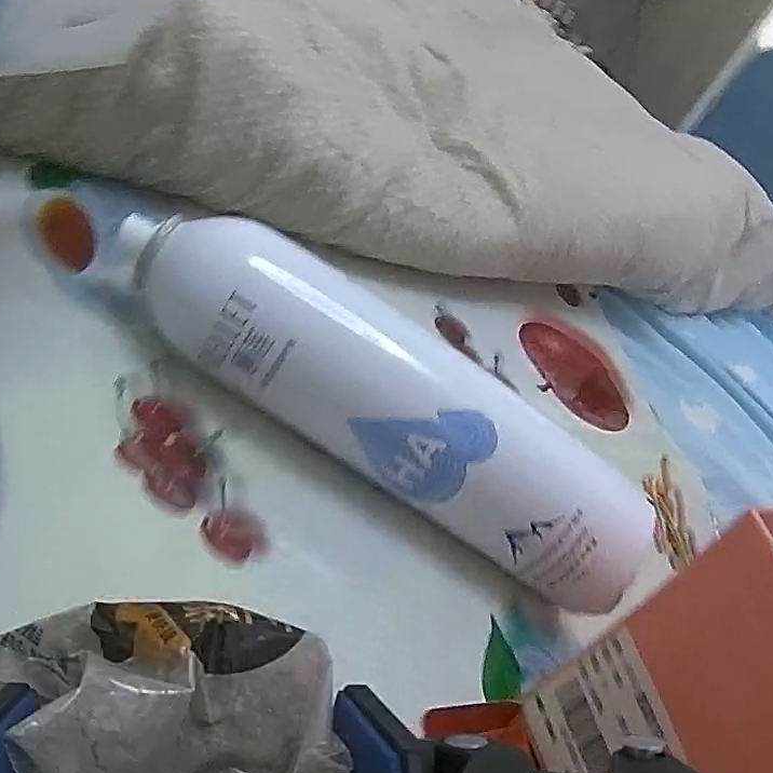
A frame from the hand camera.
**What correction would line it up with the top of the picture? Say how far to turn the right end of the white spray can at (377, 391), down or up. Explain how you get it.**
Ends: right (641, 582); left (97, 218)
Result: turn it up by 34°

